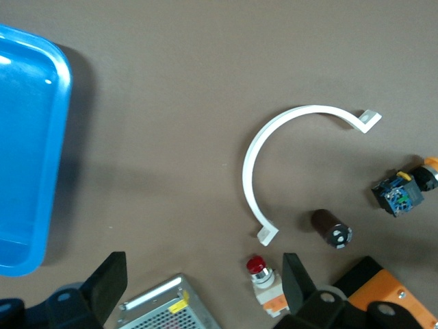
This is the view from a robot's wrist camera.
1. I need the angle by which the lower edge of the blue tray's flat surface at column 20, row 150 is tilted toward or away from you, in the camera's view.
12° away from me
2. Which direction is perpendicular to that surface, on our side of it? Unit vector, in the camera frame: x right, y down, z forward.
x=0.02, y=0.21, z=-0.98
